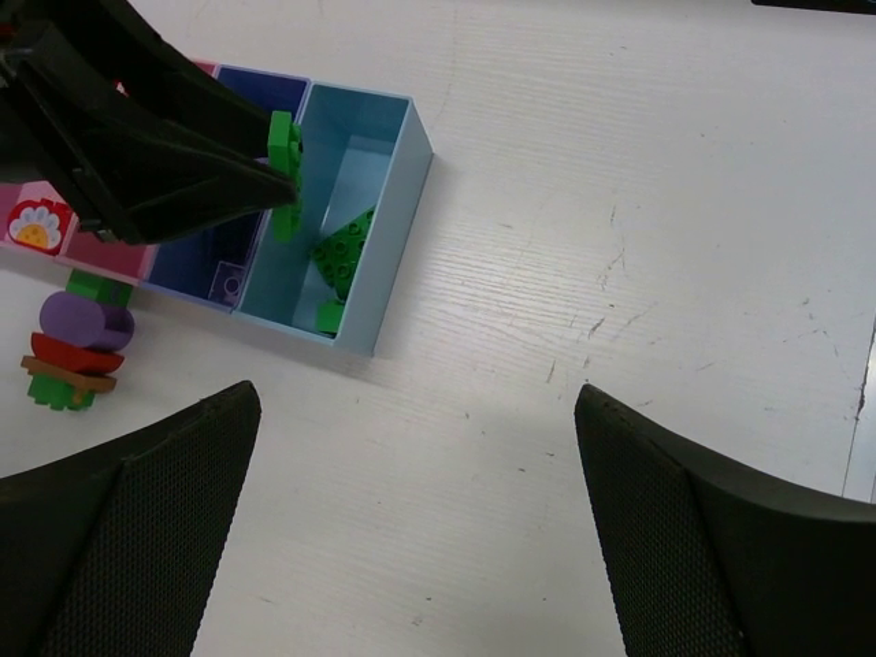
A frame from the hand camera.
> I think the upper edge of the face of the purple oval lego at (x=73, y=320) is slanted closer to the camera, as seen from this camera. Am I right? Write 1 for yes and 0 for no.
0
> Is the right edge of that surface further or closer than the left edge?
Closer
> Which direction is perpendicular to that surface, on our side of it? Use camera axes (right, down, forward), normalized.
x=-0.19, y=-0.15, z=-0.97
